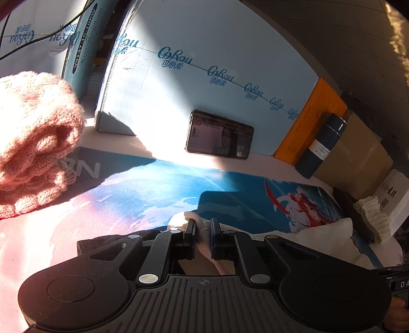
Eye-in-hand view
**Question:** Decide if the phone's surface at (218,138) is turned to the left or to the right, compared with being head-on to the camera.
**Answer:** right

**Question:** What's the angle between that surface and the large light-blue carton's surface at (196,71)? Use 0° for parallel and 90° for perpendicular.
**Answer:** 24°

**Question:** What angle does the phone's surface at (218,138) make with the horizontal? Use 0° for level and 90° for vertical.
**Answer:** 67°

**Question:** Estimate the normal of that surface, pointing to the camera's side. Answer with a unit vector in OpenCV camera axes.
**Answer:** (0.57, 0.24, -0.78)

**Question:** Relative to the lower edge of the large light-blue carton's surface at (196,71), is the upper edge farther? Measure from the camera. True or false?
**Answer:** false

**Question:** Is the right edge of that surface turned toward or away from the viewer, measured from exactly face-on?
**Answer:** away

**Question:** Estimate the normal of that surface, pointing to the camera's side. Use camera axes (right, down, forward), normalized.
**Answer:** (0.45, 0.61, -0.65)

